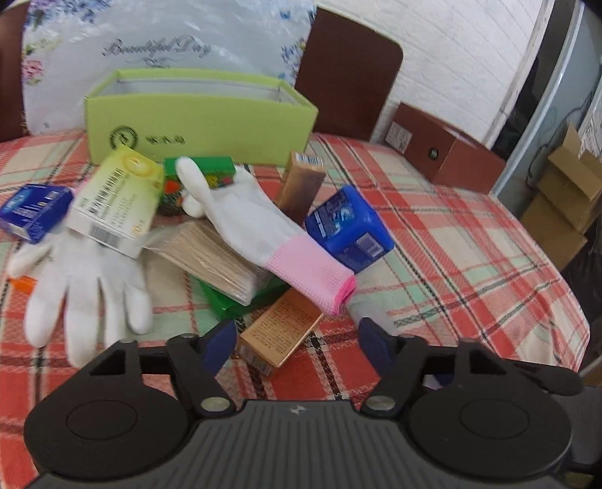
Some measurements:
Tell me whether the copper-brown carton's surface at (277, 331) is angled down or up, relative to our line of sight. up
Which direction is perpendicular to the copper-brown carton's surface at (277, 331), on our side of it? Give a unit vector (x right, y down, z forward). (0.18, -0.65, -0.74)
